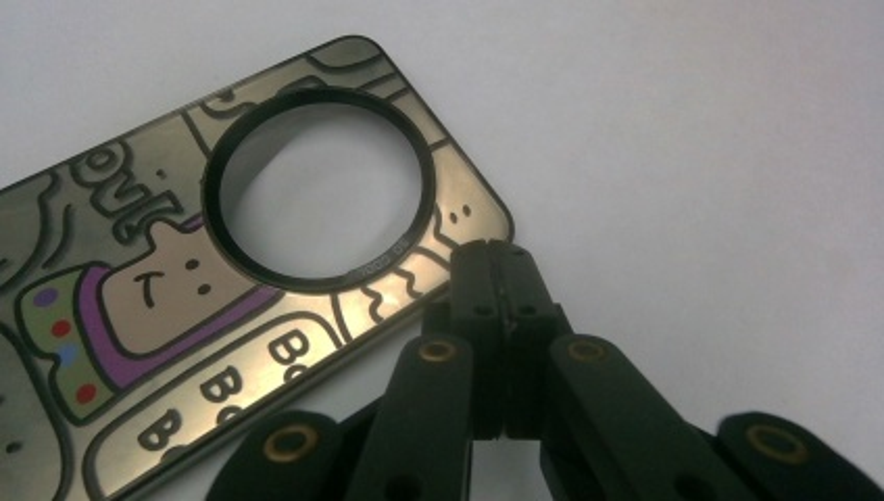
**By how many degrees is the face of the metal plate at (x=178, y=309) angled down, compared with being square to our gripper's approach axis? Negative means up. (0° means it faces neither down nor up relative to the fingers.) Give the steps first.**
Normal (right, down, forward): x=0.08, y=-0.36, z=-0.93
Fingers: x=0.00, y=-0.30, z=0.95
Result: -39

